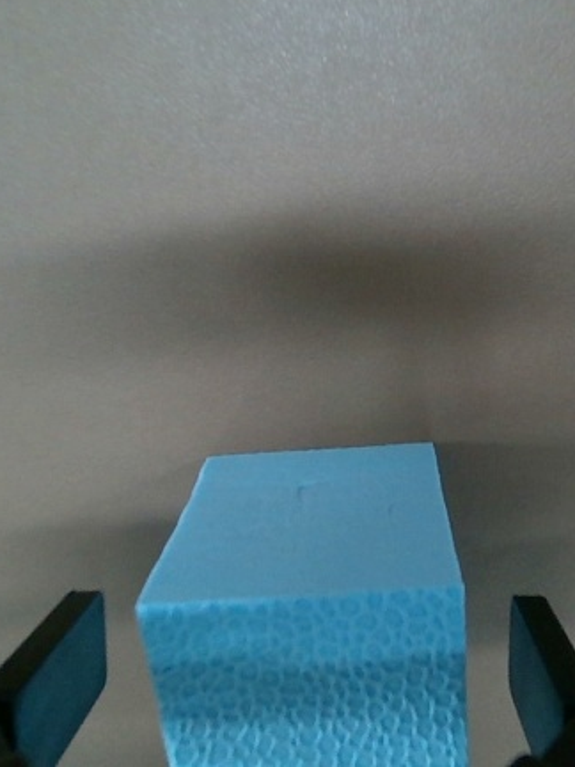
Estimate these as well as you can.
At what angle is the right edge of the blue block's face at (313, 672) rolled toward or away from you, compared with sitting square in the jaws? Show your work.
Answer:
Normal (right, down, forward): (-0.09, 0.32, -0.94)
Line between the fingertips: (0.99, -0.02, -0.10)
Result: 0 degrees
